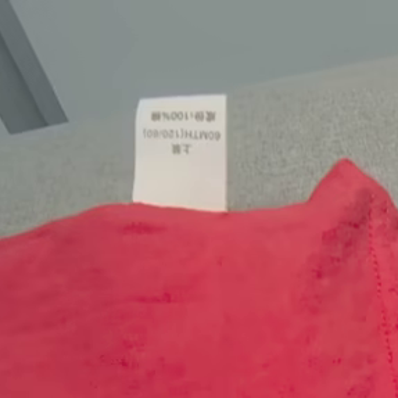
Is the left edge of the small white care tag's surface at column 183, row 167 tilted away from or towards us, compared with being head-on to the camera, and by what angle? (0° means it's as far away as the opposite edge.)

12 degrees away

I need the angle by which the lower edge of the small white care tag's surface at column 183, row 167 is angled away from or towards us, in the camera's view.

7 degrees towards

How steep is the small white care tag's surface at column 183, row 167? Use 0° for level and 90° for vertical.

55 degrees

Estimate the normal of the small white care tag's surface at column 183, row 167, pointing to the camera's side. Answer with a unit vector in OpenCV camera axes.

[-0.19, -0.09, -0.98]

